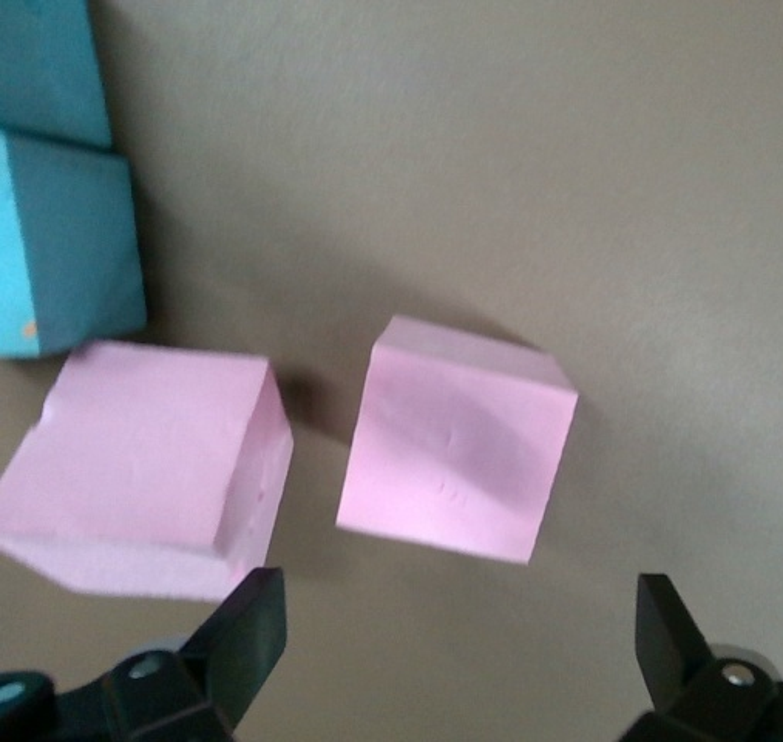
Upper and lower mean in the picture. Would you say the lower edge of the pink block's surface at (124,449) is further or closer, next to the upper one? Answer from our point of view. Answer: Closer
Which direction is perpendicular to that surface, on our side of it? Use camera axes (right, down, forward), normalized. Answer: x=0.04, y=-0.41, z=-0.91
